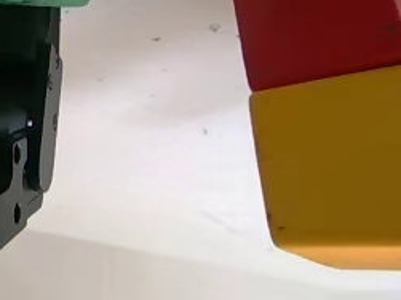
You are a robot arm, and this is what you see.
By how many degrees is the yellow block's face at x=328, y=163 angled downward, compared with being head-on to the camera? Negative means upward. -11
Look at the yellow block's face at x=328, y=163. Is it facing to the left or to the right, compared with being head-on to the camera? left
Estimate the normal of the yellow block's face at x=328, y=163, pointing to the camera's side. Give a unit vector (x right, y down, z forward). x=-0.59, y=-0.19, z=-0.79
